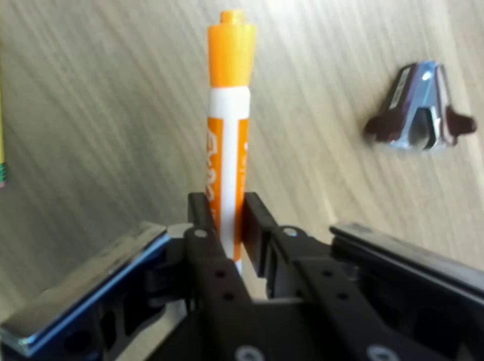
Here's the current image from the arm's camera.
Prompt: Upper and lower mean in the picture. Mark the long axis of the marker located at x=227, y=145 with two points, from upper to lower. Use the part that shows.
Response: x=228, y=10 and x=227, y=271

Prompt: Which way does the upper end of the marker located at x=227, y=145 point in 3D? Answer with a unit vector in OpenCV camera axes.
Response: (0.01, -0.96, -0.29)

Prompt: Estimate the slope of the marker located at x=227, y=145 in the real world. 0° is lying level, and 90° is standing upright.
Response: 2 deg

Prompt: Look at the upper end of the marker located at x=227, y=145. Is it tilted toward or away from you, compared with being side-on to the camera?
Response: toward

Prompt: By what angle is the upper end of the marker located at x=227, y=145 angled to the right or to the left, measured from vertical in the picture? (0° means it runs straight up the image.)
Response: 0 deg

